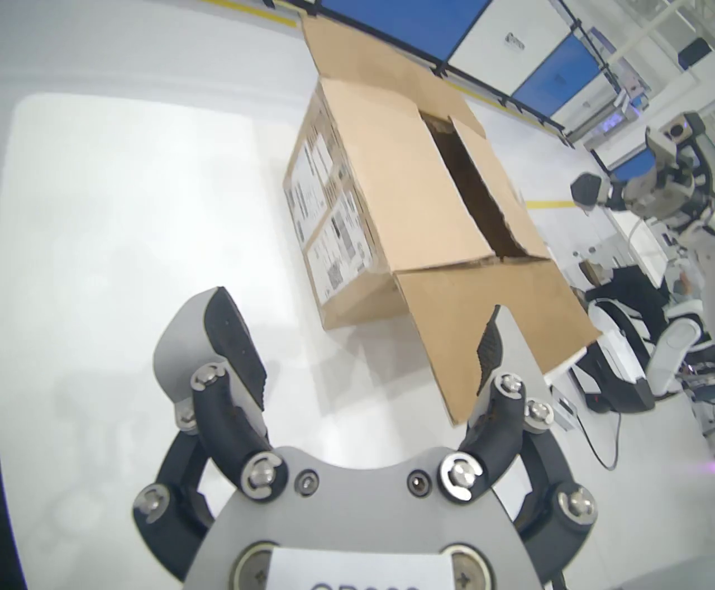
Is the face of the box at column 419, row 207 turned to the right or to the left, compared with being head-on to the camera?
Right.
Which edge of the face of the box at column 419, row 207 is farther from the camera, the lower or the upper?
Upper.
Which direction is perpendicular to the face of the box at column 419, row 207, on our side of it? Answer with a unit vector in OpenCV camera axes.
(0.48, -0.34, -0.81)
